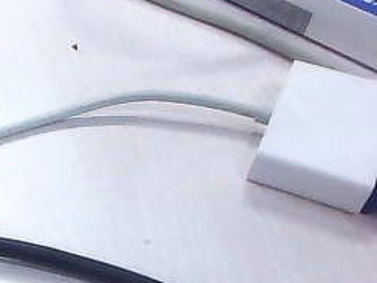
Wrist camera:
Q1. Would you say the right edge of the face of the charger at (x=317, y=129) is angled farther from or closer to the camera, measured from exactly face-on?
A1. farther from the camera

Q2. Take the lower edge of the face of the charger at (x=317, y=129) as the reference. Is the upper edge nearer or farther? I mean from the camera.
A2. farther

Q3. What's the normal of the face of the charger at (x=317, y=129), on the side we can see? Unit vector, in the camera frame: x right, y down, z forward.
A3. (0.18, -0.69, -0.70)

